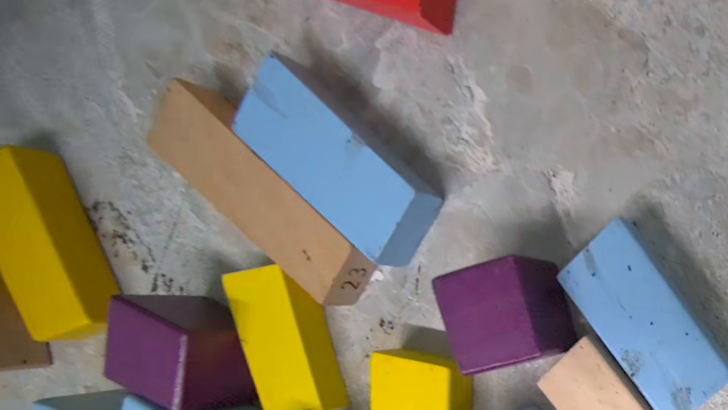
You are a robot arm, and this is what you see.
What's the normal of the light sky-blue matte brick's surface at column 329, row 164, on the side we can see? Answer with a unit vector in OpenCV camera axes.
x=-0.65, y=-0.09, z=-0.75

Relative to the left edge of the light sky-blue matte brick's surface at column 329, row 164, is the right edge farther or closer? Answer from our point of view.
Closer

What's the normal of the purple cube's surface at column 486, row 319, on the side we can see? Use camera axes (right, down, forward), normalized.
x=-0.63, y=-0.08, z=-0.78

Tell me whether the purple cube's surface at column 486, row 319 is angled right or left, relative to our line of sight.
Left

